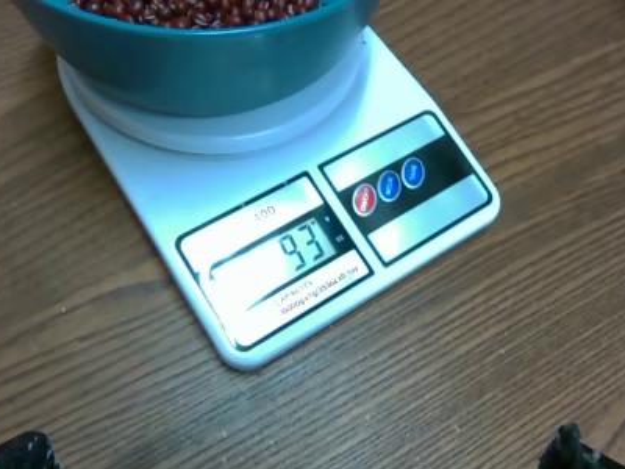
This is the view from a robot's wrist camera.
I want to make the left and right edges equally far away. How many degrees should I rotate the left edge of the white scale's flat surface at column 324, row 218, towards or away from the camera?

Turn it 11° away from the camera

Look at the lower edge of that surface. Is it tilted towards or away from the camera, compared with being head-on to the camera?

Towards the camera

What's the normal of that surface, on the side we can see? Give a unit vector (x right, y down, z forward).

[0.16, -0.35, -0.92]

